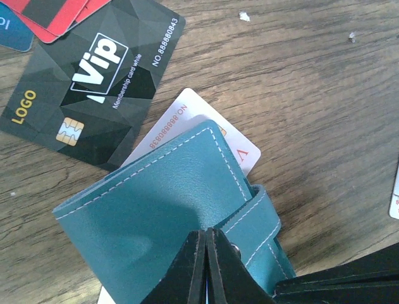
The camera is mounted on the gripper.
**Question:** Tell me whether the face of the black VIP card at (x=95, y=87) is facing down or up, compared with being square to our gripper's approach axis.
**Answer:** Up

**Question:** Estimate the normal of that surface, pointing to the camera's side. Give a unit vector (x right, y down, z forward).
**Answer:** x=0.26, y=-0.02, z=-0.96

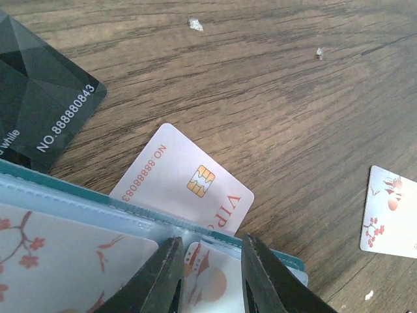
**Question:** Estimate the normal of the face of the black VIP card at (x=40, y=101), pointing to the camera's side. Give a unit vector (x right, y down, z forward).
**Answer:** x=0.45, y=-0.03, z=-0.89

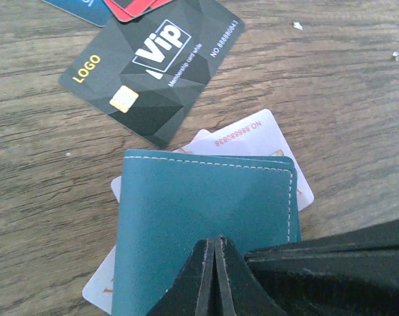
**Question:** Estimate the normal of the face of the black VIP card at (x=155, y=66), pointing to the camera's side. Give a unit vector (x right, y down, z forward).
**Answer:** x=0.23, y=-0.18, z=-0.96

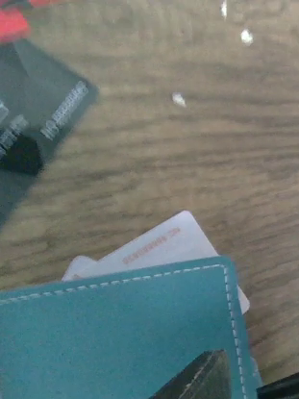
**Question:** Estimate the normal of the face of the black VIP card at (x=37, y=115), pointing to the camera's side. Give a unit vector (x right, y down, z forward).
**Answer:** x=0.29, y=-0.26, z=-0.92

